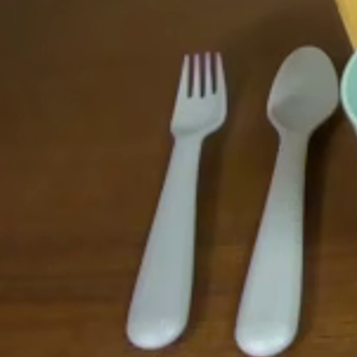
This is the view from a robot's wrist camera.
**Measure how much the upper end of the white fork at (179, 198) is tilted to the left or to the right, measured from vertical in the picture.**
Right by 12°.

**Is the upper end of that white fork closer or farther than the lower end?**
Farther.

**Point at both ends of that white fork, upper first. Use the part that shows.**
(209, 53) and (148, 349)

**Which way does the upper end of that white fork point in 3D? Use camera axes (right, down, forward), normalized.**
(0.14, -0.71, 0.69)

